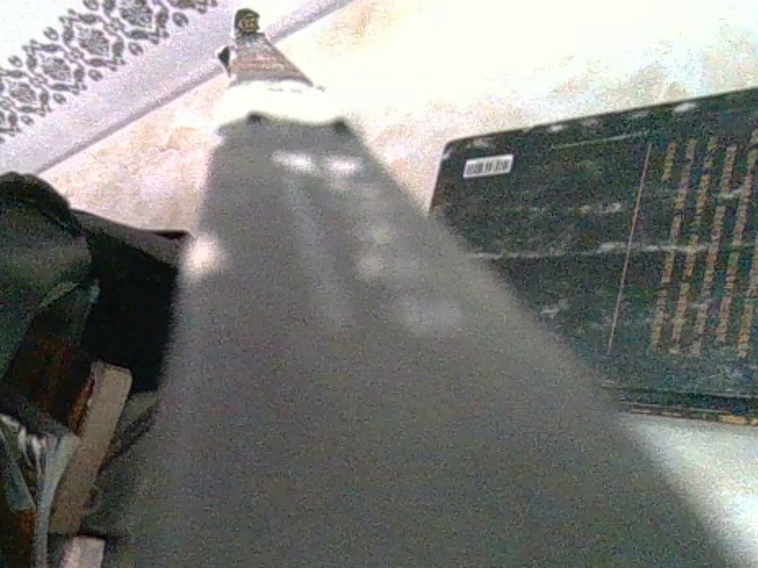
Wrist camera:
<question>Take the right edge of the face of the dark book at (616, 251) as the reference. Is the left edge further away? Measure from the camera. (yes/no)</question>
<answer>yes</answer>
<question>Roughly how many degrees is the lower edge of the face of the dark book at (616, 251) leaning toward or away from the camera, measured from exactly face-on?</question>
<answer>30 deg toward the camera</answer>
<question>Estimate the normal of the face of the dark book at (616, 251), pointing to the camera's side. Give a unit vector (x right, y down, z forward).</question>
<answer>[-0.46, -0.46, -0.76]</answer>
